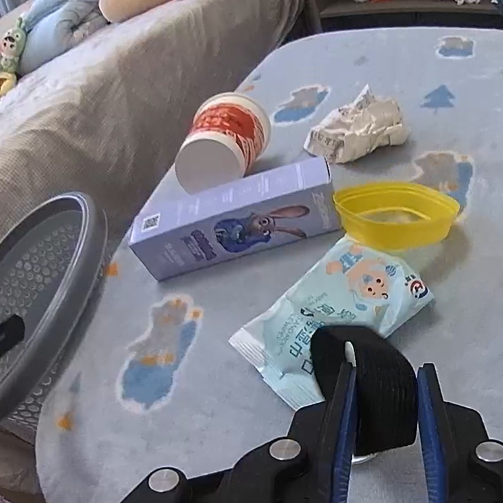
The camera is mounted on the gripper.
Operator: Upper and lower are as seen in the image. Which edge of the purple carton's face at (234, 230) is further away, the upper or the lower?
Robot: Lower
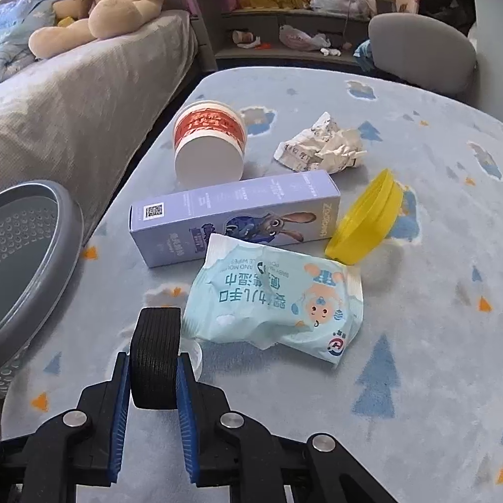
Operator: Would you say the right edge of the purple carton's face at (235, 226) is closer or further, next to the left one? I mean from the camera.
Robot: Further
